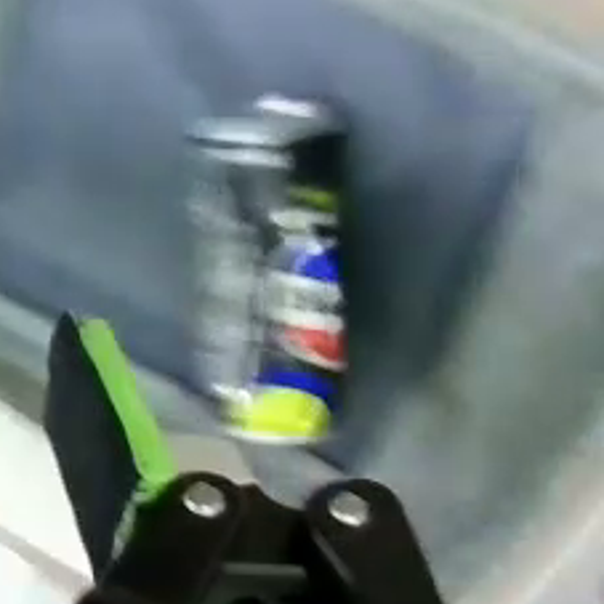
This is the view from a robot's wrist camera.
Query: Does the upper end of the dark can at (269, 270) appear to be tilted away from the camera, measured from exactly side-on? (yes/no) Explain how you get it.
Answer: Ends: upper (260, 97); lower (267, 444)
Axis, lower to upper (right, down, forward): x=-0.02, y=-0.94, z=-0.34
Result: No
